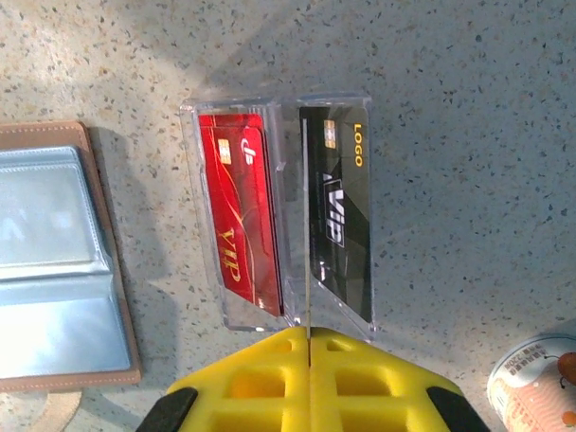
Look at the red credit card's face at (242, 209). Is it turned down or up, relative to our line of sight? Down.
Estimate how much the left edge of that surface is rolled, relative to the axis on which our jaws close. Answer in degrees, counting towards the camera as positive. -45
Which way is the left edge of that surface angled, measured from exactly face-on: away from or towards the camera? Away.
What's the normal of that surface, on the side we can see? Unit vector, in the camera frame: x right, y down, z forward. [-0.74, 0.27, -0.62]
